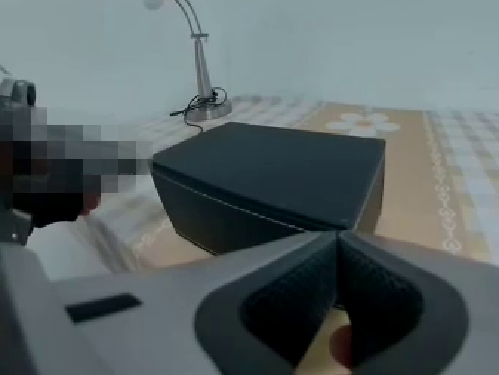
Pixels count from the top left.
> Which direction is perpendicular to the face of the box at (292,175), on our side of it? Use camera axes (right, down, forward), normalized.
[-0.18, -0.81, -0.55]
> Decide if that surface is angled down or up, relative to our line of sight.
up
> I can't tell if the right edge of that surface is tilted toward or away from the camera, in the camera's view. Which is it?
toward
